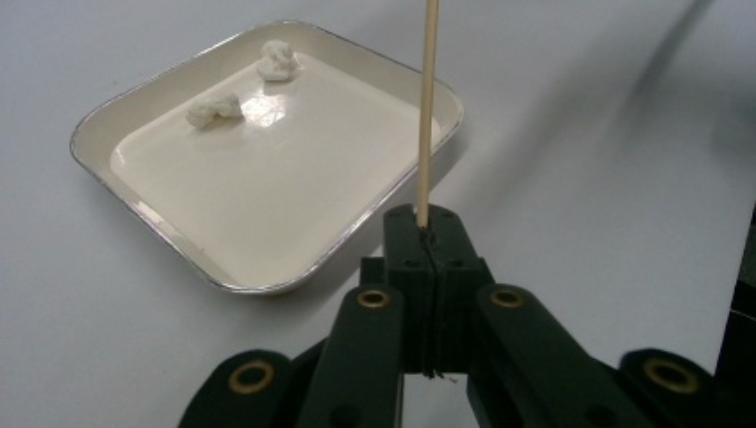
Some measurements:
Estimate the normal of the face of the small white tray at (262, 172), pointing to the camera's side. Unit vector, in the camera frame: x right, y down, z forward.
[0.00, -0.59, -0.81]
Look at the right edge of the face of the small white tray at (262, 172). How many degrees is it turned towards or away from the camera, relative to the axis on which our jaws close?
0 degrees
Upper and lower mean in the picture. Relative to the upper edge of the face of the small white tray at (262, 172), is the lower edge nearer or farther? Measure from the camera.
Nearer
